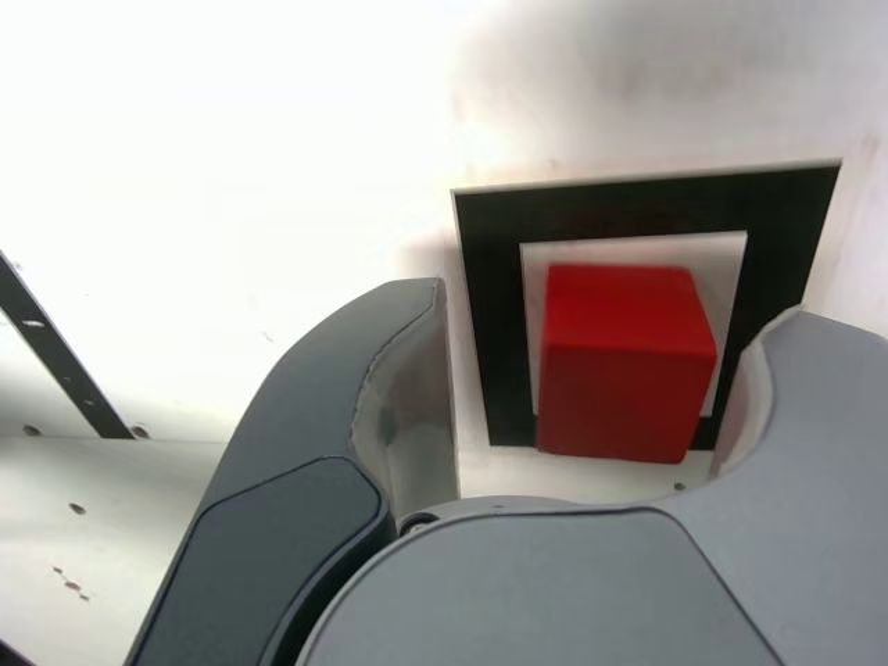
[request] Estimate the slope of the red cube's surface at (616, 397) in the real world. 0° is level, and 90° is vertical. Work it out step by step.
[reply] Normal (right, down, forward): (-0.22, 0.57, -0.79)
Up: (-0.16, 0.60, -0.78)
Result: 4 degrees
